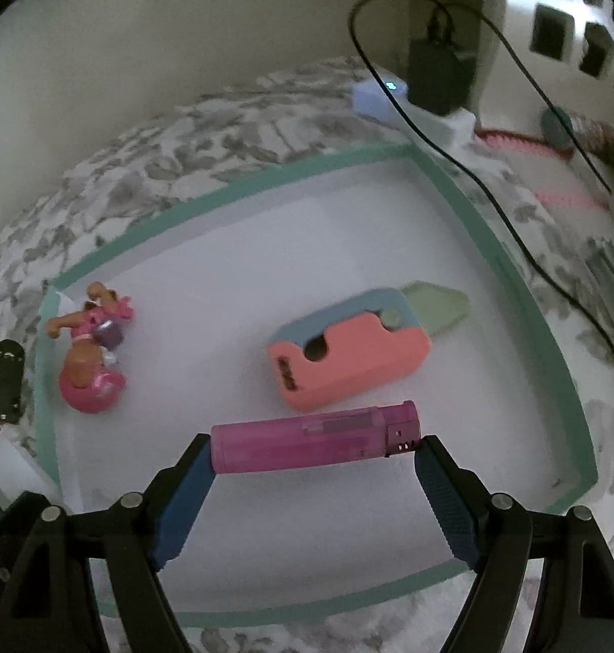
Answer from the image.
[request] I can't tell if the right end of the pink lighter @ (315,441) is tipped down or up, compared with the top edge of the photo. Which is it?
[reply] Up.
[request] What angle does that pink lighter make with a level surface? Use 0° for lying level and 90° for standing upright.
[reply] 5 degrees.
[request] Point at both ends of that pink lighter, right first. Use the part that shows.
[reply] (419,421) and (211,454)
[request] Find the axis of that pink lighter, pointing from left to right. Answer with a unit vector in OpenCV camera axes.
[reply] (0.99, -0.15, 0.02)
